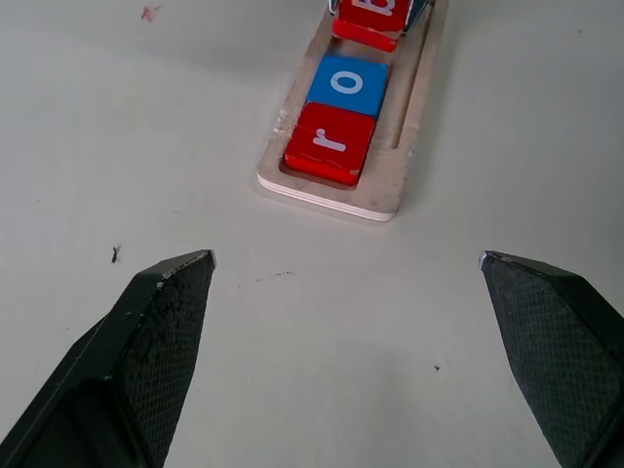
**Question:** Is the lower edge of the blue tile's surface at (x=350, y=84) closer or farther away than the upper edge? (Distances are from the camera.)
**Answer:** closer

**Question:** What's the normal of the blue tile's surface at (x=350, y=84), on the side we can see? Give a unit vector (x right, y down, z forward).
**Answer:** [0.05, -0.41, -0.91]

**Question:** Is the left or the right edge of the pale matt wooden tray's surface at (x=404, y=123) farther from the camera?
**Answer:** the right edge

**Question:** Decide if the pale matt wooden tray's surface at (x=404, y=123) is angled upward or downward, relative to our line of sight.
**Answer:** upward

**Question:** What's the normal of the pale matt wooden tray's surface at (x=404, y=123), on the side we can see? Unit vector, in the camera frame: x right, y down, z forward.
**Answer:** [0.18, -0.35, -0.92]

